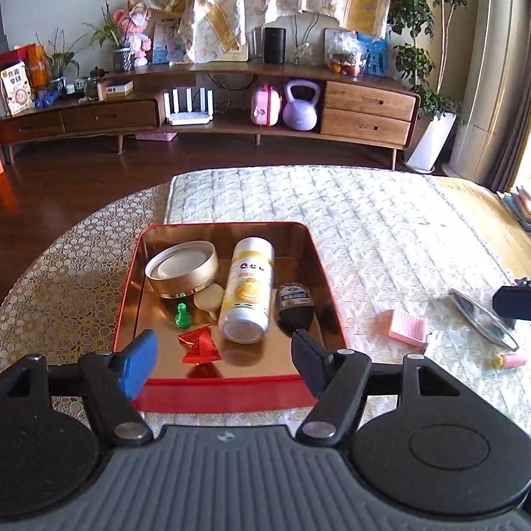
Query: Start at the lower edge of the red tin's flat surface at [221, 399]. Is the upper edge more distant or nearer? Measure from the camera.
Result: nearer
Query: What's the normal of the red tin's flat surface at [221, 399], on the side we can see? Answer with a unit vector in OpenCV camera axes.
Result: x=0.12, y=0.68, z=-0.73
